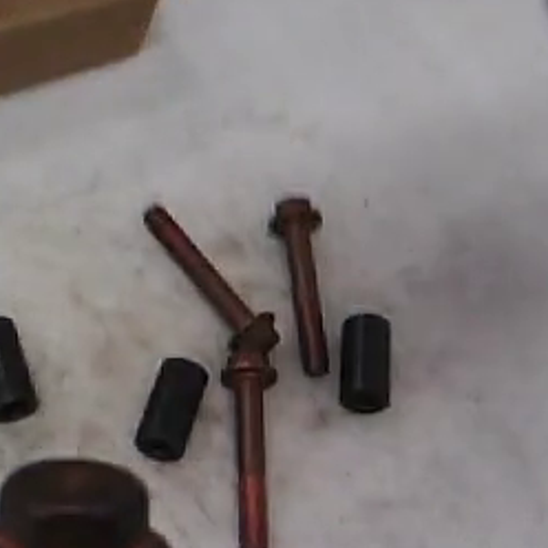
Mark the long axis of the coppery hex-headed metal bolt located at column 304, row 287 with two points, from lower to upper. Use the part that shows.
column 318, row 376 and column 291, row 197
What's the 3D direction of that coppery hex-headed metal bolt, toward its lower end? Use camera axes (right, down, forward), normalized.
x=0.12, y=0.84, z=-0.53
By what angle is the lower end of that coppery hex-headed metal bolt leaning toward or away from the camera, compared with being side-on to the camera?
Toward the camera by 31 degrees
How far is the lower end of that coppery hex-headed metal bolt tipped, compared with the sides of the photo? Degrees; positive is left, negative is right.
-9
